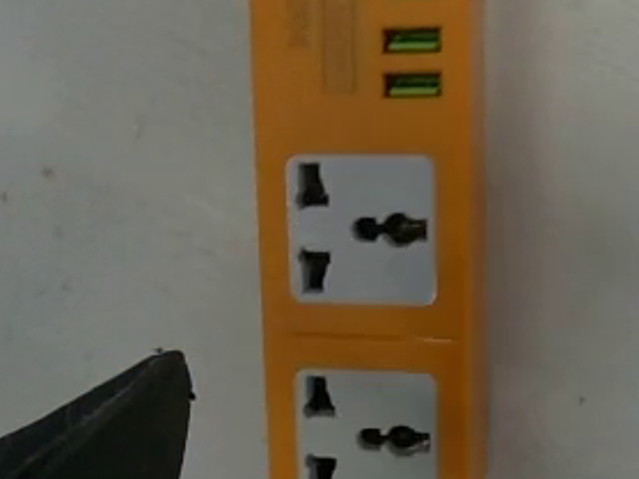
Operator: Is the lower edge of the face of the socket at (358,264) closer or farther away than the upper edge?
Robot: Farther away
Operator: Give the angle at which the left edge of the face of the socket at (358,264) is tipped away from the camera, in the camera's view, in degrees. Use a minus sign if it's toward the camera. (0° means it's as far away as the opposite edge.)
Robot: 13
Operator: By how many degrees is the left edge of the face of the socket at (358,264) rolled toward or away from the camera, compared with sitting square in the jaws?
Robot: 9° away
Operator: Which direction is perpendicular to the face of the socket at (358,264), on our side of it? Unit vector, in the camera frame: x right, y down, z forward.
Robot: x=-0.27, y=0.13, z=-0.95
